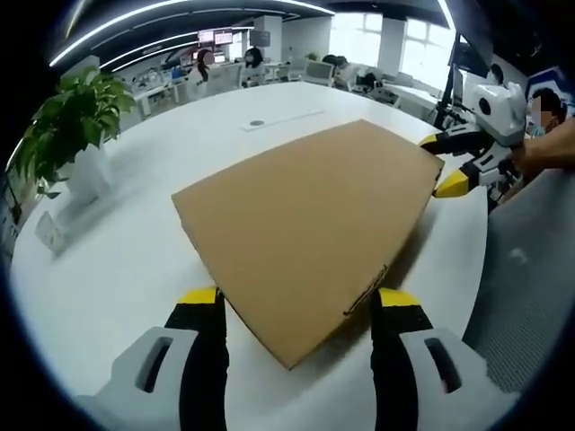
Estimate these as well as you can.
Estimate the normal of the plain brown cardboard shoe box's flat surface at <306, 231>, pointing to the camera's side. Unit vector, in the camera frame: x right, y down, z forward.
(0.01, -0.65, -0.76)

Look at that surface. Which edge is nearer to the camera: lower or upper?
lower

